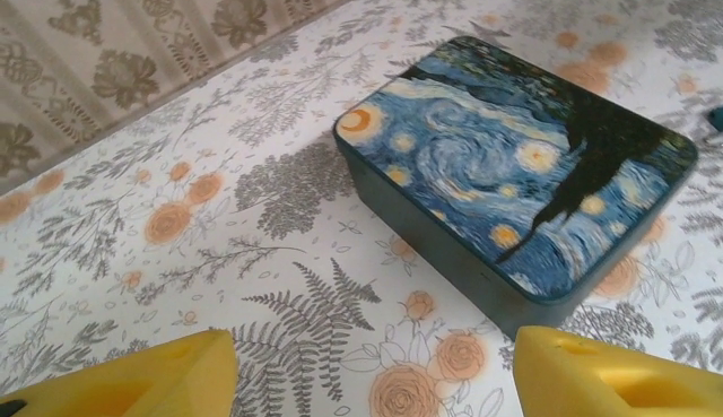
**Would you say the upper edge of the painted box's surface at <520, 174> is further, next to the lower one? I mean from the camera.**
Yes

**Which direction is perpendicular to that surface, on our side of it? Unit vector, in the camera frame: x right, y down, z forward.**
(-0.19, -0.55, -0.82)

